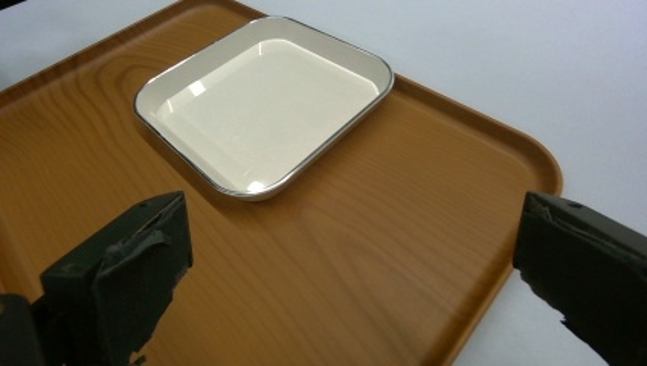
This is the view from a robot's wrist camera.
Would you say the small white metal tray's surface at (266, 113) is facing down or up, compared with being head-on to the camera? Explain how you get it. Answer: Normal (right, down, forward): [-0.10, -0.55, -0.83]
Result: Up.
